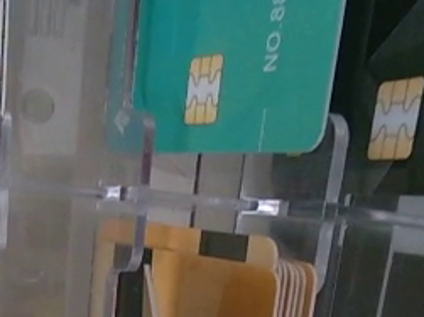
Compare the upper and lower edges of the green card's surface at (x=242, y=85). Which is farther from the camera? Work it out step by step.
Normal (right, down, forward): [-0.73, -0.14, -0.67]
Result: The upper edge.
